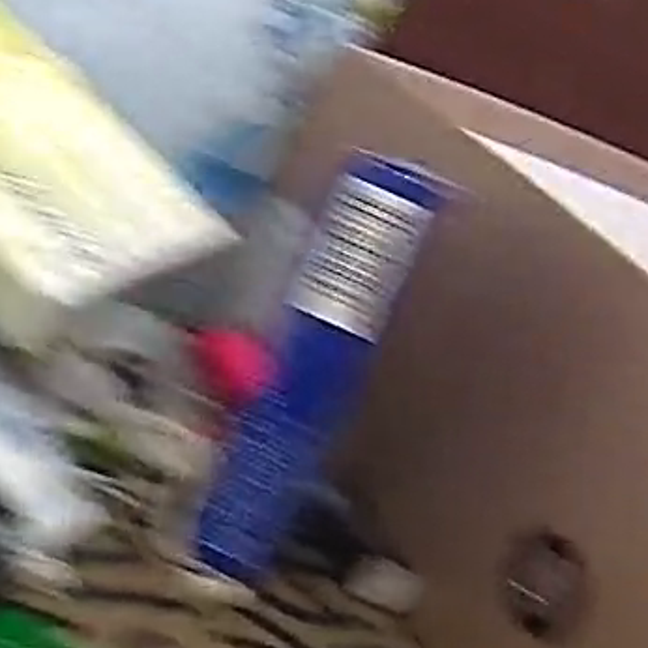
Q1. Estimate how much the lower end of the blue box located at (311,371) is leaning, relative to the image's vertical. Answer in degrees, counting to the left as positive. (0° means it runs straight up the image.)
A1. 24

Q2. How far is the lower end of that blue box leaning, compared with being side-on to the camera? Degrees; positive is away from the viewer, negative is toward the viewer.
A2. 13

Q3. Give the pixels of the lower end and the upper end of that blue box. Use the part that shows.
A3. (218,585) and (405,160)

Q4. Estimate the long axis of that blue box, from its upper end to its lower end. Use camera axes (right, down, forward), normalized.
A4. [-0.39, 0.90, 0.18]

